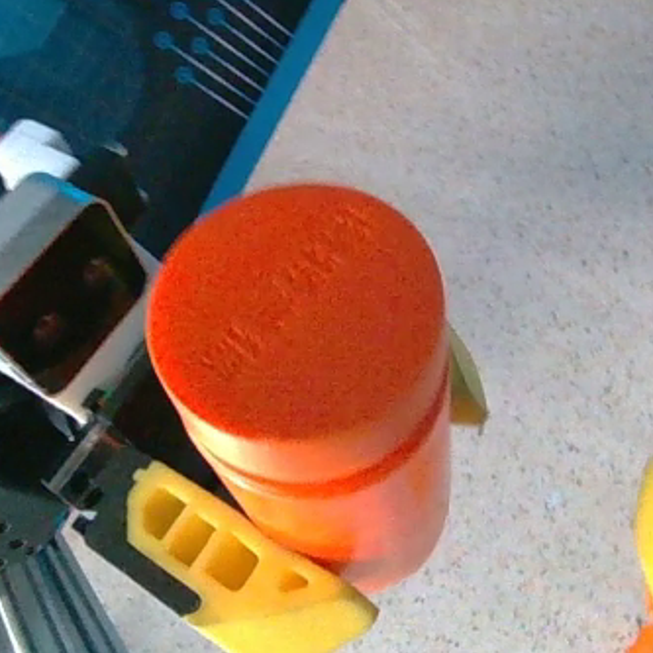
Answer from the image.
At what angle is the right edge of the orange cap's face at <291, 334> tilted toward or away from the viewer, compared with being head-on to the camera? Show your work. Normal (right, down, forward): (-0.07, -0.41, -0.91)
Result: Toward the viewer by 7°.
